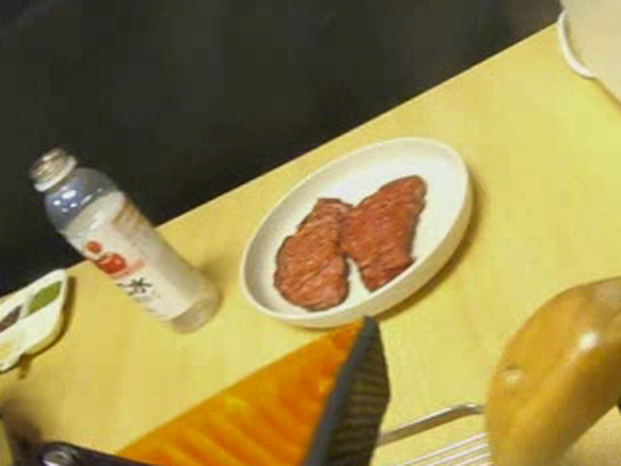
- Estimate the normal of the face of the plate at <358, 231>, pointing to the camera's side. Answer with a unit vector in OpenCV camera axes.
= x=-0.57, y=-0.63, z=-0.52
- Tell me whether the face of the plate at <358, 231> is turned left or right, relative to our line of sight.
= Left
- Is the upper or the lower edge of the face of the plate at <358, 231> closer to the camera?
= The lower edge
